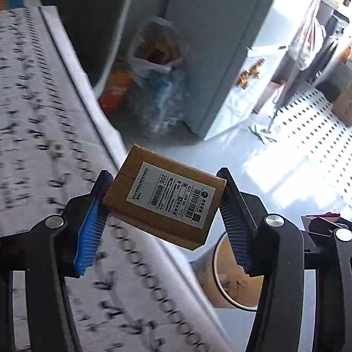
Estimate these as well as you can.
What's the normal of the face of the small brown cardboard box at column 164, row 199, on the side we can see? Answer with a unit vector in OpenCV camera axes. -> [0.09, -0.35, -0.93]
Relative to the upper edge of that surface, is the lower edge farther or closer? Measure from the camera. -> closer
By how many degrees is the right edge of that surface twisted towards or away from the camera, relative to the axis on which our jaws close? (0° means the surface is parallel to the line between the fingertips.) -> away by 2 degrees
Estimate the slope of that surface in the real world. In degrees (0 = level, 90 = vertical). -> 18 degrees
